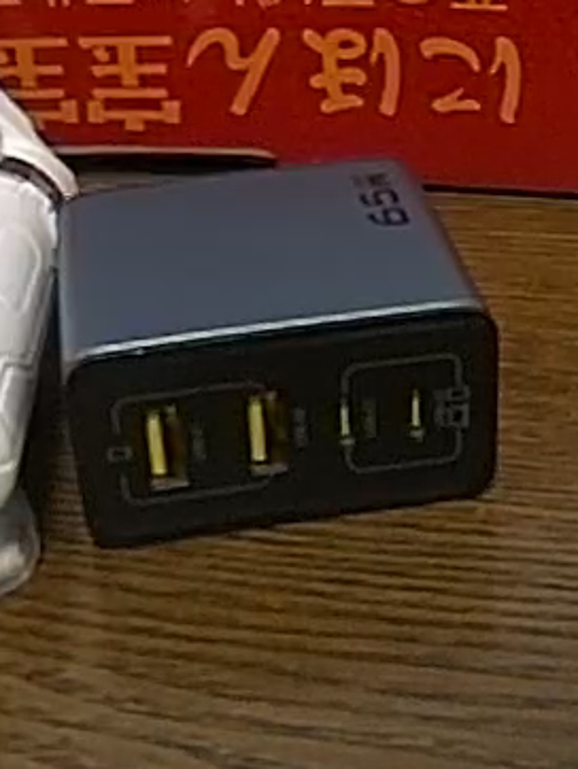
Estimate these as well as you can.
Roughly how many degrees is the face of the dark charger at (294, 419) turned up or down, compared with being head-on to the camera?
29° down.
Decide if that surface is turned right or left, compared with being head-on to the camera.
Right.
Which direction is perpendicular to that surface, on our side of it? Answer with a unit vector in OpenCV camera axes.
x=0.12, y=0.46, z=-0.88
